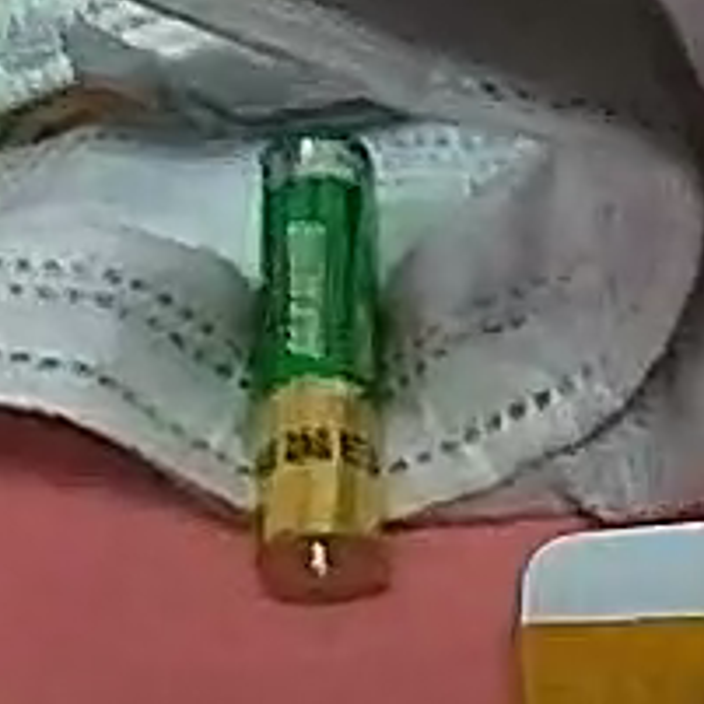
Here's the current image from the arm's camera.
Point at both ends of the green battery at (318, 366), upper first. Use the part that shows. (320, 131) and (319, 600)
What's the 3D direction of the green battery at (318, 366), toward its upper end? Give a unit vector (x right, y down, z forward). [-0.01, -0.82, 0.57]
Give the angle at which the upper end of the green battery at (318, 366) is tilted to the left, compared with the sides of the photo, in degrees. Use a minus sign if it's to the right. 0
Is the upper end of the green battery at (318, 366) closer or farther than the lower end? Farther.
